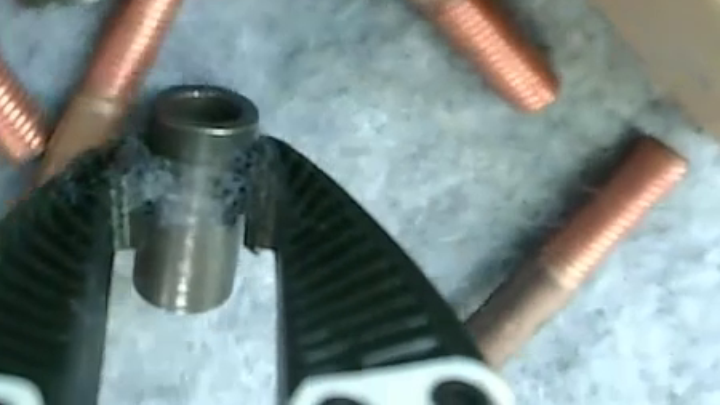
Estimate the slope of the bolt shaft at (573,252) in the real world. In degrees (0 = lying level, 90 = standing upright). 0 deg
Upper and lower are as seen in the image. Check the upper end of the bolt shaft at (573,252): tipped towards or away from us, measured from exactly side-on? towards
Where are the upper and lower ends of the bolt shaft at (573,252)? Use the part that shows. (671,150) and (478,350)
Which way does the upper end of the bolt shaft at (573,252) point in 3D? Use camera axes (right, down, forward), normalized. x=0.59, y=-0.71, z=-0.39
